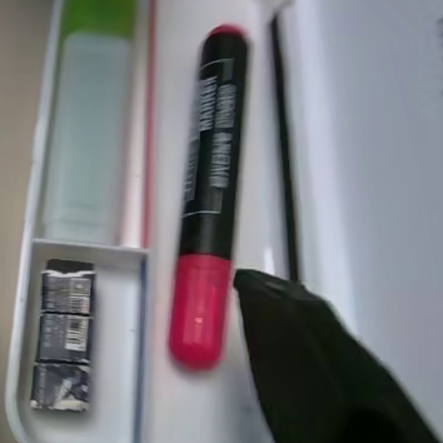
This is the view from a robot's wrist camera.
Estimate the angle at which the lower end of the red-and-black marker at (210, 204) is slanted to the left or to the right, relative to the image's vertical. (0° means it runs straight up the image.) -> 5 degrees to the left
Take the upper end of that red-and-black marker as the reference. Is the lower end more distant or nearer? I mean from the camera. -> Nearer
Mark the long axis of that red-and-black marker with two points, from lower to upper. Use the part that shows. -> (194, 368) and (226, 25)
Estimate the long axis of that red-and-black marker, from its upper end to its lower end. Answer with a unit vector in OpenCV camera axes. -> x=-0.07, y=0.91, z=-0.40
